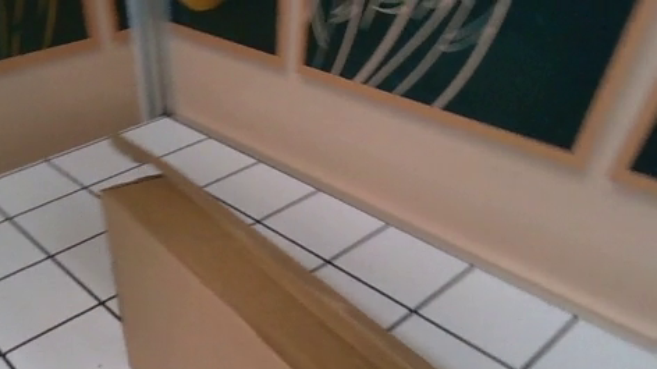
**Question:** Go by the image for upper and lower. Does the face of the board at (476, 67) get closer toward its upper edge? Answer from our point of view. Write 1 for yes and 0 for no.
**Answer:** 1

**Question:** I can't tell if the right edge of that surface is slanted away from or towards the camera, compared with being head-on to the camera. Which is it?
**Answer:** Towards the camera.

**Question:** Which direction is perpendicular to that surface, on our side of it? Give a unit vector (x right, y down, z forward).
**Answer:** (-0.65, 0.28, -0.71)

